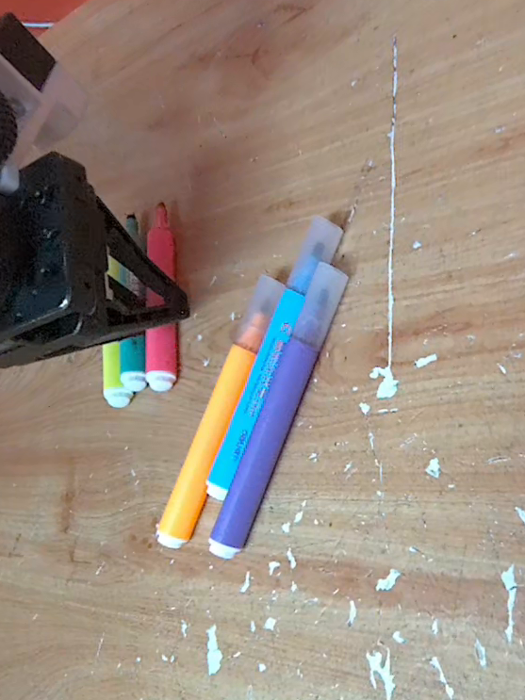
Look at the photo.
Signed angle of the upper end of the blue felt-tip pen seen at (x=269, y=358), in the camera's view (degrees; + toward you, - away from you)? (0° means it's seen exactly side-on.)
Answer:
-3
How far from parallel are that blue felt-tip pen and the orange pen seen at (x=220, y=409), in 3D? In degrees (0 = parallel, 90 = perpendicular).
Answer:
2 deg
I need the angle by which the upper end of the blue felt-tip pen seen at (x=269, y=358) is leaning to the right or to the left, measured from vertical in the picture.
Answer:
right by 22 deg
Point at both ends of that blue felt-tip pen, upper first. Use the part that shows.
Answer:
(x=326, y=220) and (x=211, y=497)
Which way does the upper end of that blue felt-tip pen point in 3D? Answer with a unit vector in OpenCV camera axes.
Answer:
[0.40, -0.91, 0.06]
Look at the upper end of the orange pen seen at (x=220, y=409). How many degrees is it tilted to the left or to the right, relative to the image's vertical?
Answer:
right by 22 deg
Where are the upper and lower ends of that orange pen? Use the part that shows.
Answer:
(x=273, y=278) and (x=165, y=546)
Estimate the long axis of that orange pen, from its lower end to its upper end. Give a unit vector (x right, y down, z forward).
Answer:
[0.39, -0.92, 0.02]
